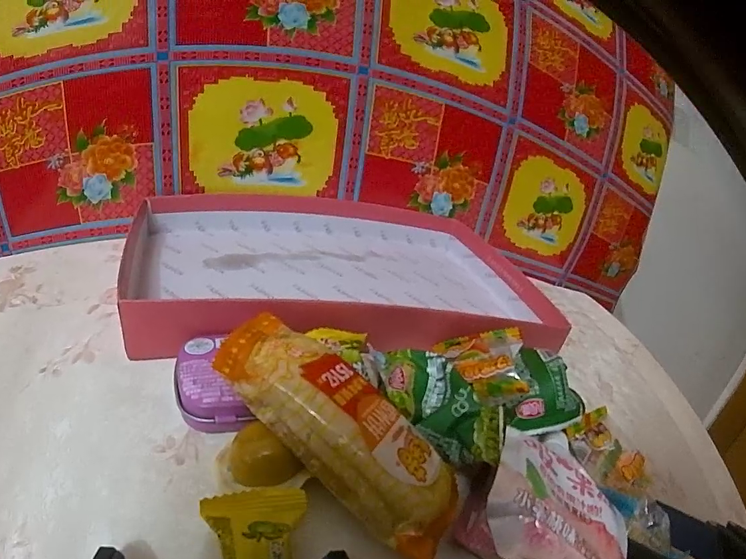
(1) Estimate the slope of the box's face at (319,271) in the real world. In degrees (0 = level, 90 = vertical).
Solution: 1 degree
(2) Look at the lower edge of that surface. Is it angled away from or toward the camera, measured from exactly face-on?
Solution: Toward the camera
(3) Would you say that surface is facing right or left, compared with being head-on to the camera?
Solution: Right
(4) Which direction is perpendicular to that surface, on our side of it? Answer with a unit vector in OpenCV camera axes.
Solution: x=0.25, y=-0.87, z=-0.42
